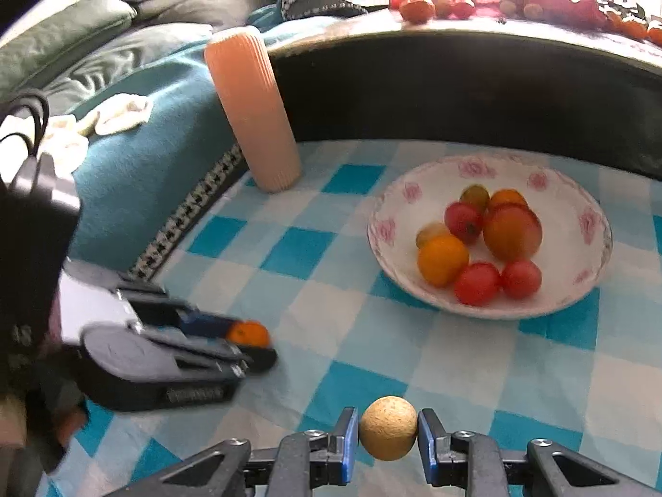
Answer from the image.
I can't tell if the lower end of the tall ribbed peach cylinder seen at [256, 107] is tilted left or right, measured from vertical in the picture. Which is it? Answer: right
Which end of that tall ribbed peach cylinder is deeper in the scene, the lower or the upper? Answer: lower
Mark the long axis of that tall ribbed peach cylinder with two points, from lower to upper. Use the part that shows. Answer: [284, 189] and [230, 28]
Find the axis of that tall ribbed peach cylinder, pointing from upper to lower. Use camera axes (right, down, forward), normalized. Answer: x=0.23, y=0.71, z=0.66
